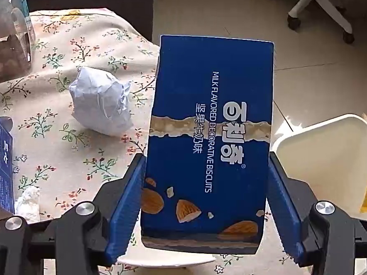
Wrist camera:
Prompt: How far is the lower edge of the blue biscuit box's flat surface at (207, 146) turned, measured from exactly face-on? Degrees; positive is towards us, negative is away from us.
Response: 1

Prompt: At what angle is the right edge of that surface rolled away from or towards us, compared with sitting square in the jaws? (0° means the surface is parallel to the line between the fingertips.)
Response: Towards by 1°

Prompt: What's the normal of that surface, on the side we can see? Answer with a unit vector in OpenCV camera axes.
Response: x=-0.09, y=-0.05, z=-1.00

